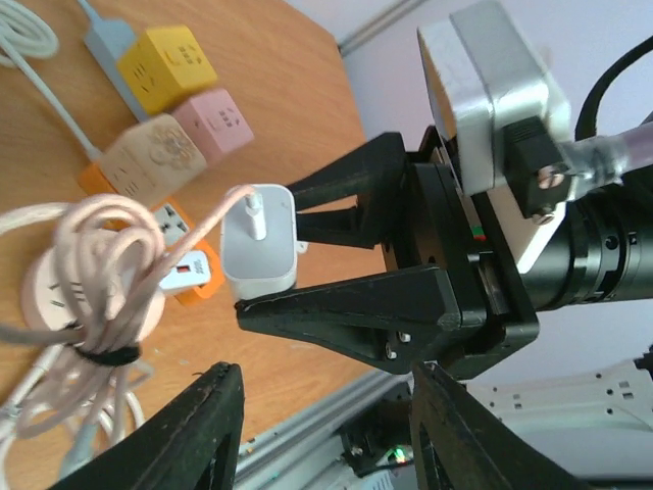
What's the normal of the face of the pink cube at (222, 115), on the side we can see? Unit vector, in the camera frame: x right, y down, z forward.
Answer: (0.77, -0.29, -0.56)
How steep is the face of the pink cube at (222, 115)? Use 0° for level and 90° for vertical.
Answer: 0°
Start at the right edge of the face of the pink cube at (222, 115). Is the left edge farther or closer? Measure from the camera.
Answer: closer
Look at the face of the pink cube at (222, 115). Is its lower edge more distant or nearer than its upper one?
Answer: nearer
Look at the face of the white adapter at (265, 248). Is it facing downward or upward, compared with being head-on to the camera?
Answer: up
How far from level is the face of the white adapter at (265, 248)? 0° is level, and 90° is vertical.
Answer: 46°
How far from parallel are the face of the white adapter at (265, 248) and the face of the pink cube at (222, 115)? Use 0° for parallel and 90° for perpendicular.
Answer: 46°
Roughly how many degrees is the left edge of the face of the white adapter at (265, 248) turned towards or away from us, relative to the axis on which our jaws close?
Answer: 5° towards
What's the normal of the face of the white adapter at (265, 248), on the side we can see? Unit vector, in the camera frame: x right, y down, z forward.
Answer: (0.09, -0.42, -0.90)
